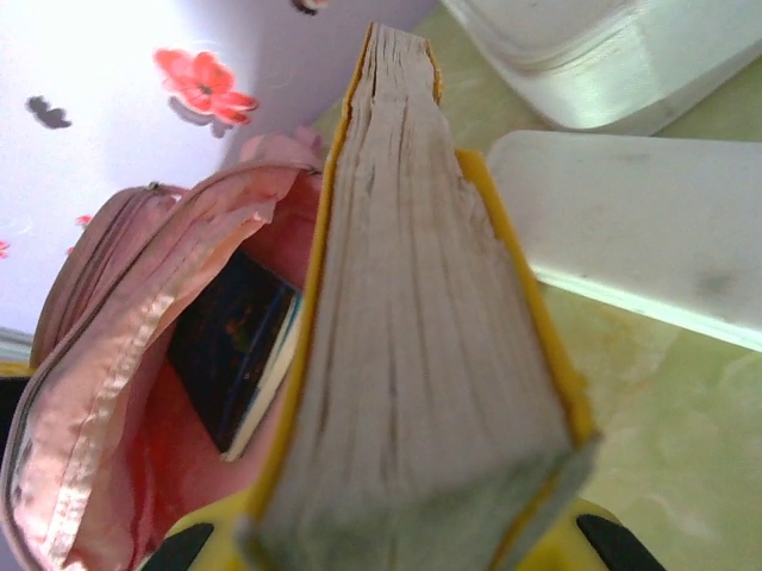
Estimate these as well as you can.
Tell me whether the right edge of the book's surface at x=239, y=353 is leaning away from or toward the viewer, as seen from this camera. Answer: toward
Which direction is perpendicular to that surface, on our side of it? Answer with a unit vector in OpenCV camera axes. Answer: (-0.64, -0.28, -0.72)
